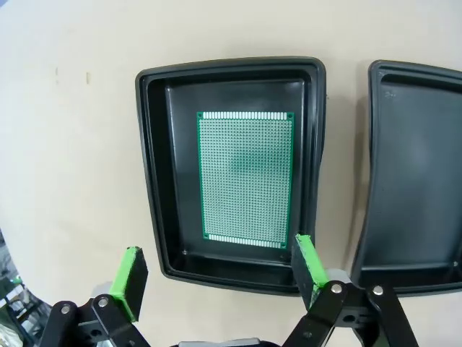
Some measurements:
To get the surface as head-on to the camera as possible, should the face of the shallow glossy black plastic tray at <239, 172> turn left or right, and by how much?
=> Turn it 13 degrees right
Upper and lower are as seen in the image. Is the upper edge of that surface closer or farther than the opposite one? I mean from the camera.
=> Closer
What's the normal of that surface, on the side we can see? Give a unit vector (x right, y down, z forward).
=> [-0.25, 0.28, -0.93]
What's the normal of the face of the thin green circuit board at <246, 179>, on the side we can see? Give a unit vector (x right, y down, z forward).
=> [-0.26, 0.28, -0.92]
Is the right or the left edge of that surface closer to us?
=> The right edge
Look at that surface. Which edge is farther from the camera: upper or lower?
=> The lower edge
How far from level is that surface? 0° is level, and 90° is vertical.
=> 0 degrees
